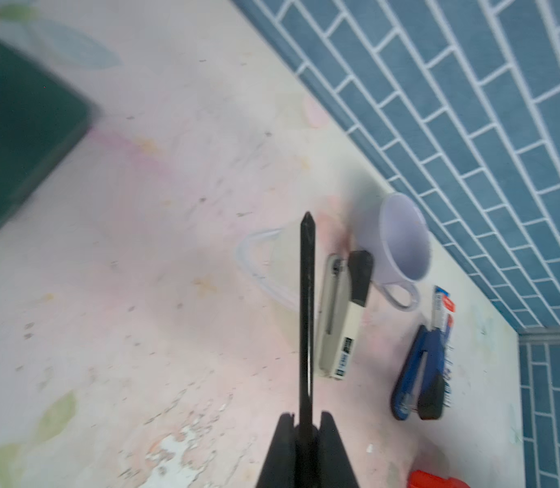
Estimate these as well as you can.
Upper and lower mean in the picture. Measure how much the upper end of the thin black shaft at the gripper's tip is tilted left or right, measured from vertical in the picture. 1 degree right
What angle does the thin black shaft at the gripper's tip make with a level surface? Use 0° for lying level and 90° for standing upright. 8 degrees
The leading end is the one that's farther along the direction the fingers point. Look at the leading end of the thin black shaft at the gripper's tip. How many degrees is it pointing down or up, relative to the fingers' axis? 58 degrees up
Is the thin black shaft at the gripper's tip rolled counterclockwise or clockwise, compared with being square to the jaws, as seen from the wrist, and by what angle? 1 degree clockwise
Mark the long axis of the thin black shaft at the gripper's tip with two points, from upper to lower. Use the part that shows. x=307, y=212 and x=305, y=443
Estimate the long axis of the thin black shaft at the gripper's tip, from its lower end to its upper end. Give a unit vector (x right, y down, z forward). (0.02, -0.99, 0.14)
